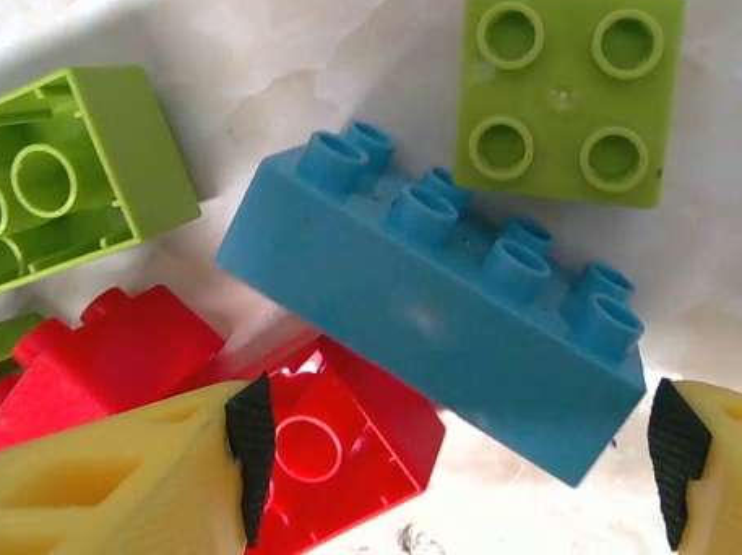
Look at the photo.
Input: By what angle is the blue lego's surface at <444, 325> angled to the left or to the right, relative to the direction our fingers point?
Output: To the left by 10°.
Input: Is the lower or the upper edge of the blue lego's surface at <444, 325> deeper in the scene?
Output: The lower edge.
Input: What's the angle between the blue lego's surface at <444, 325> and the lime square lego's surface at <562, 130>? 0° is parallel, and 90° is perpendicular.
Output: 2°.
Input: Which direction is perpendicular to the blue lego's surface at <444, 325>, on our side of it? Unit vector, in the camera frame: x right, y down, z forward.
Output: [-0.29, 0.31, -0.91]
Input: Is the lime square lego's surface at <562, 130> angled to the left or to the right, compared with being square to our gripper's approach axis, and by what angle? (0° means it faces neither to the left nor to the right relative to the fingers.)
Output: To the left by 11°.
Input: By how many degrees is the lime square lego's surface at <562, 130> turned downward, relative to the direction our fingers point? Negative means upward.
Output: -18
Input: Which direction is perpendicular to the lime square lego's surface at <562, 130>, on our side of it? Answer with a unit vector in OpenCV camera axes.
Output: [-0.30, 0.29, -0.91]
